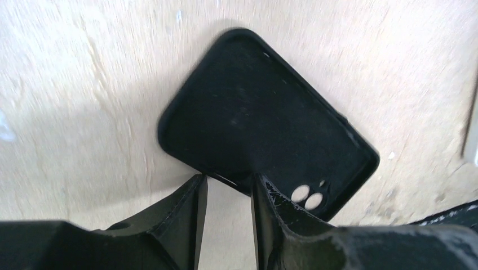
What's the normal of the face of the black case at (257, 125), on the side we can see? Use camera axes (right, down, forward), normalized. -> x=0.26, y=0.43, z=-0.87
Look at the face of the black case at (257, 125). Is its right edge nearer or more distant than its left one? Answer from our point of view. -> More distant
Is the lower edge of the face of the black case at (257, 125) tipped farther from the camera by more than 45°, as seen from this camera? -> No
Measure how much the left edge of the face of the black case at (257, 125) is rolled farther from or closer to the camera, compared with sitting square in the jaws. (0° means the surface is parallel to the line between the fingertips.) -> 15° closer
